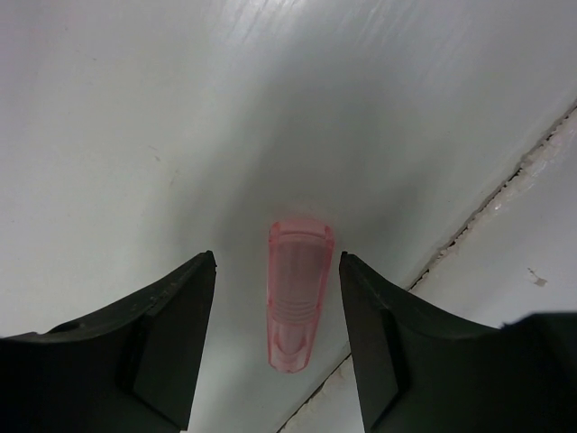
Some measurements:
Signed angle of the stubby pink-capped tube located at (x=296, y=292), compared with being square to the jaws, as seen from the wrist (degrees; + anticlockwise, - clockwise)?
-6
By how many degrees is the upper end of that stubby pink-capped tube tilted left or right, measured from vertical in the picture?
7 degrees right
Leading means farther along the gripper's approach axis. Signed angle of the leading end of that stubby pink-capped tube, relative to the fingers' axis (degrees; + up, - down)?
67
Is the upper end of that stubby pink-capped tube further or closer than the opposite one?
Closer
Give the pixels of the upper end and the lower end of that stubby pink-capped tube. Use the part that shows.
(x=304, y=218) and (x=286, y=372)
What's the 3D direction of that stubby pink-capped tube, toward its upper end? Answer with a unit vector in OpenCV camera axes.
[0.08, -0.89, -0.45]
